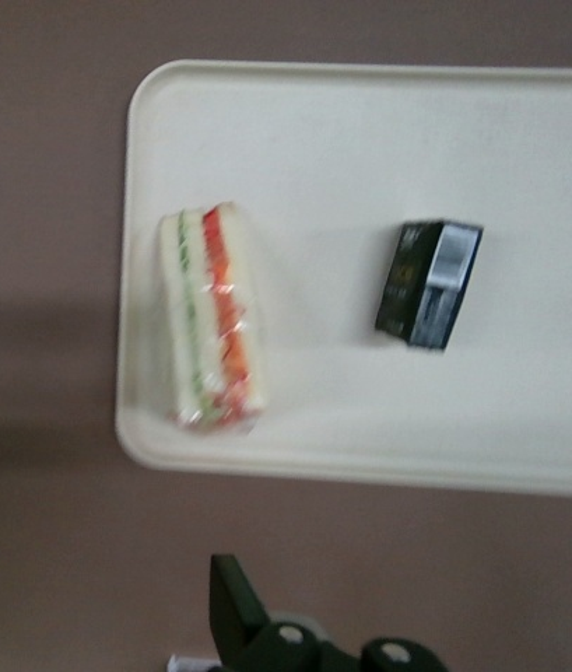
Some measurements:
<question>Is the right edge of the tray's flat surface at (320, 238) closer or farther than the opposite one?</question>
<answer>farther</answer>
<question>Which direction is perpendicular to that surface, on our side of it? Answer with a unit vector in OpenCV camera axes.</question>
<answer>x=0.21, y=0.17, z=-0.96</answer>
